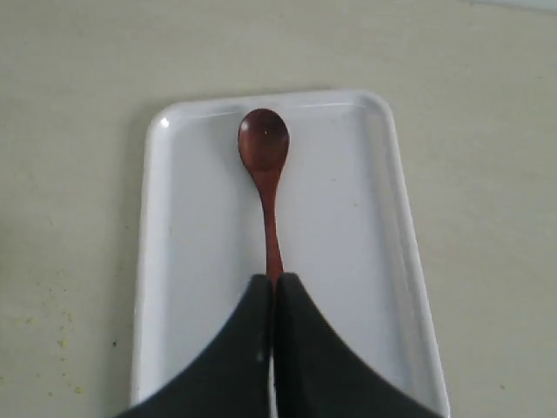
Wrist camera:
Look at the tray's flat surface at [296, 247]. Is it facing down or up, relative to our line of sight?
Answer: Up
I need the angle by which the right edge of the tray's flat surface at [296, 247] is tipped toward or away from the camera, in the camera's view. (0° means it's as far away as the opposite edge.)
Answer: Toward by 1°
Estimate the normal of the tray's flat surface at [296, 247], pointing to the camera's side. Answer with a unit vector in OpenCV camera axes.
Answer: (-0.06, -0.33, -0.94)
